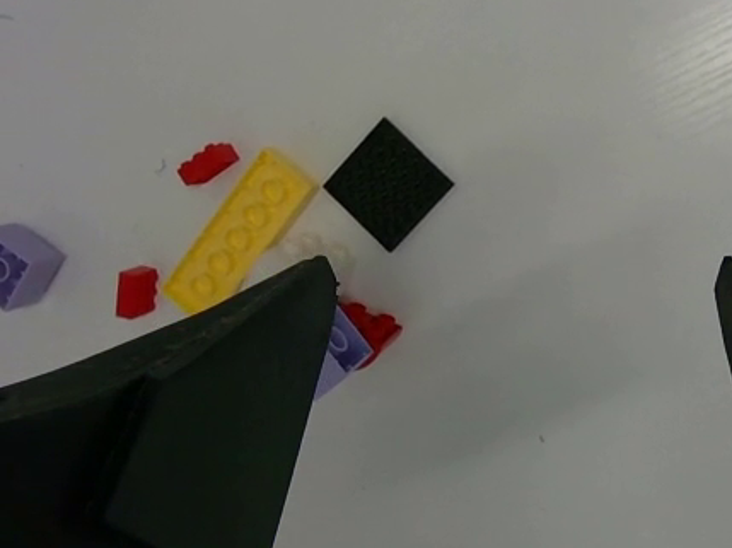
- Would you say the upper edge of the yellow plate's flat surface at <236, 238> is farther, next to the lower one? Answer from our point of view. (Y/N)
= N
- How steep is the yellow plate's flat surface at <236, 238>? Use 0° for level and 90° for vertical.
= 1 degree.
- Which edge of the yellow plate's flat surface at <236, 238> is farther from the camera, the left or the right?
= The left edge.
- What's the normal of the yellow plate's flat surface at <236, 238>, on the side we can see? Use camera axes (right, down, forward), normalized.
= x=-0.36, y=0.21, z=-0.91
